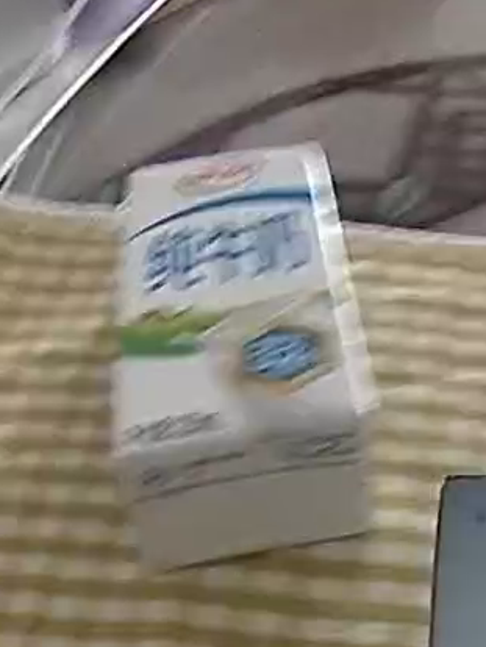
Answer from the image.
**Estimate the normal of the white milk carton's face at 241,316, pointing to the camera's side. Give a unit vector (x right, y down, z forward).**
x=-0.09, y=-0.76, z=-0.64

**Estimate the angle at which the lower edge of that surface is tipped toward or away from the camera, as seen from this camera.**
50° toward

